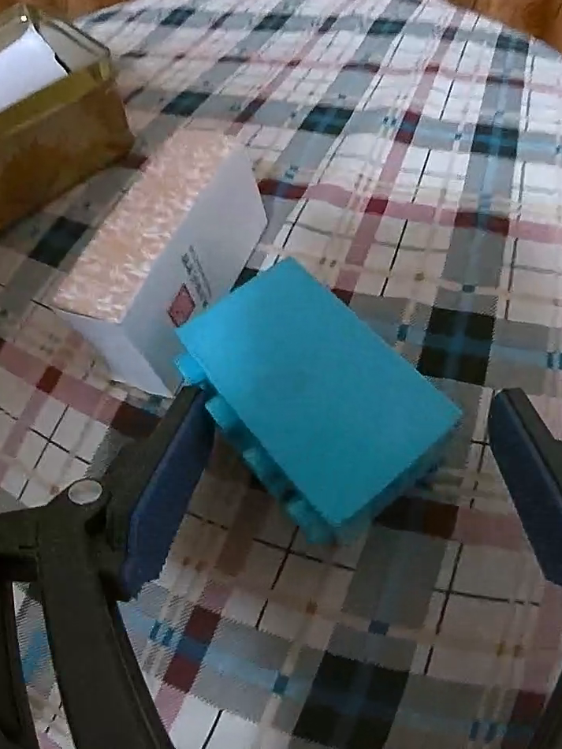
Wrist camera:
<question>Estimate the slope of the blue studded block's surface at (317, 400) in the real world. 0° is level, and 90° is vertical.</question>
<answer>4 degrees</answer>
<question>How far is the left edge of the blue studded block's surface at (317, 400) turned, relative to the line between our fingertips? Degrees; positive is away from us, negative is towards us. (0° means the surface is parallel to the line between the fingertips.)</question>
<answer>1</answer>
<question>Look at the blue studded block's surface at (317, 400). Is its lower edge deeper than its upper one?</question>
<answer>nope</answer>
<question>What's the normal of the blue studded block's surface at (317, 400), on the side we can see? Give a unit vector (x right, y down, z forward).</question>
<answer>(-0.12, -0.46, -0.88)</answer>
